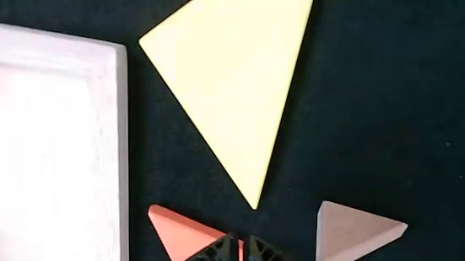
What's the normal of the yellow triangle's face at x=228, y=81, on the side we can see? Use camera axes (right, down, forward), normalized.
(-0.14, 0.28, -0.95)

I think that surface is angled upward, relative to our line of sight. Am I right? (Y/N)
N

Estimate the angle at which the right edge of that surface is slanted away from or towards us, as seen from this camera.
towards us by 8 deg

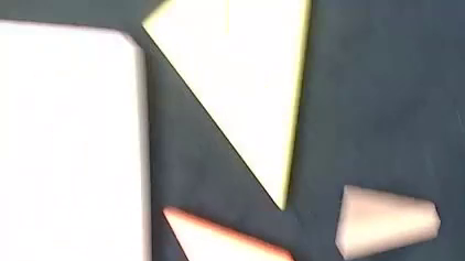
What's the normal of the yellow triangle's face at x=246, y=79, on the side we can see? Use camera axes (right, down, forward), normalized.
(-0.20, 0.03, -0.98)

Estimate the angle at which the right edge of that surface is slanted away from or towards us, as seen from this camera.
towards us by 10 deg

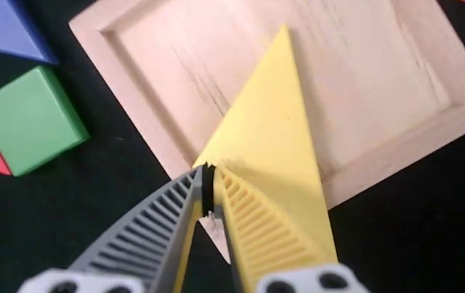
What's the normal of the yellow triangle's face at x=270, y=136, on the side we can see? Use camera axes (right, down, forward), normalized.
(-0.16, 0.01, -0.99)

